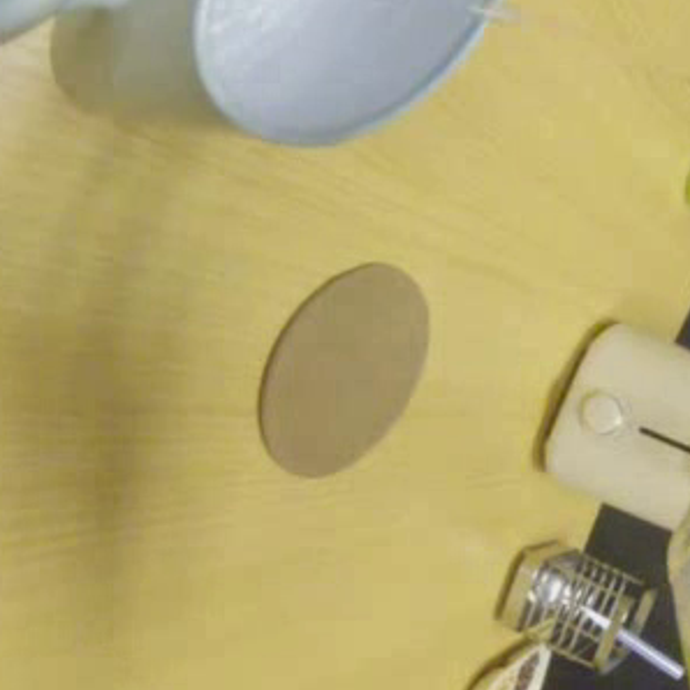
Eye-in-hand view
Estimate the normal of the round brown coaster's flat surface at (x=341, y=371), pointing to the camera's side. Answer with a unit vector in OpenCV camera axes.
[0.68, 0.36, -0.64]

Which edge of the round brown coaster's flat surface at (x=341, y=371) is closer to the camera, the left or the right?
The left edge.

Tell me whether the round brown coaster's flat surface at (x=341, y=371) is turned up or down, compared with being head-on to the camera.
Down.

